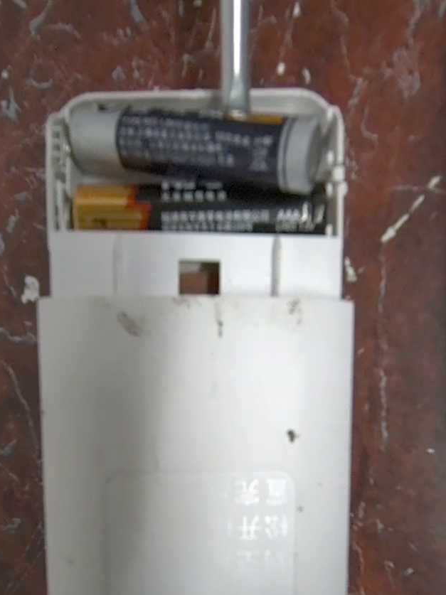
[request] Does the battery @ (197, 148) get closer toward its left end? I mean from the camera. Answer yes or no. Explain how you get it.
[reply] Ends: left (69, 137); right (322, 158)
Axis, right to left (right, down, forward): (-0.99, -0.12, 0.13)
Result: no
